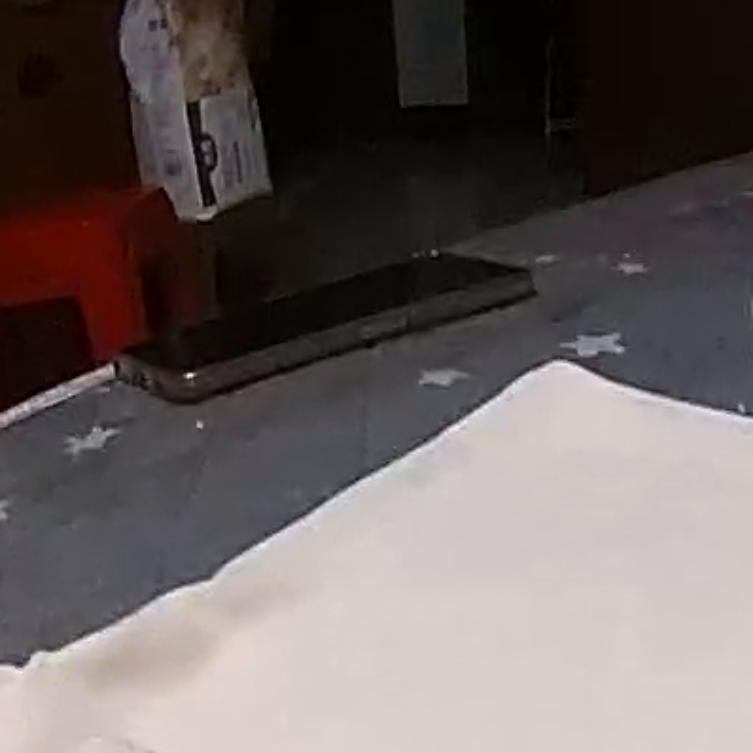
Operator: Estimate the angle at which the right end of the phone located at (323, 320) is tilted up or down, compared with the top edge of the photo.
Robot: up by 17 deg
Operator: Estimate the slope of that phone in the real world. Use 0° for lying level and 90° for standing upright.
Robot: 2 deg
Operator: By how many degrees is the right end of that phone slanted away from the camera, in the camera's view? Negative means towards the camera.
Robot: 24
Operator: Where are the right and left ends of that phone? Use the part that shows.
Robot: (528, 264) and (121, 385)
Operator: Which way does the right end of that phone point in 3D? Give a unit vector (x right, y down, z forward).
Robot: x=0.87, y=-0.26, z=0.42
